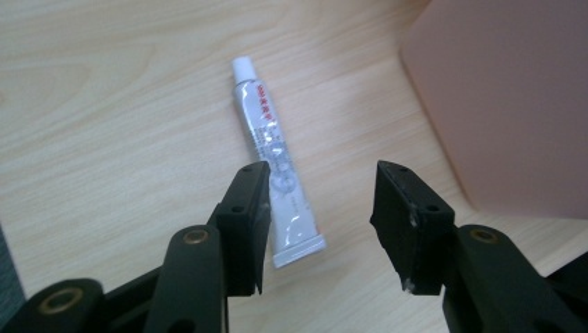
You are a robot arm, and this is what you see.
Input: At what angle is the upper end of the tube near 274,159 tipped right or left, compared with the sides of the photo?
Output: 18° left
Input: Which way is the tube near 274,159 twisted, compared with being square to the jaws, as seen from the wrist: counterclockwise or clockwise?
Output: counterclockwise
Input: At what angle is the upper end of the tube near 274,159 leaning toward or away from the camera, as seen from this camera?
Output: 4° away
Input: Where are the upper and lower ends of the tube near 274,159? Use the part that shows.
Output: 241,56 and 307,258
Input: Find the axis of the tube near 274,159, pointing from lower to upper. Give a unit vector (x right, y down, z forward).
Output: (-0.31, -0.95, 0.01)
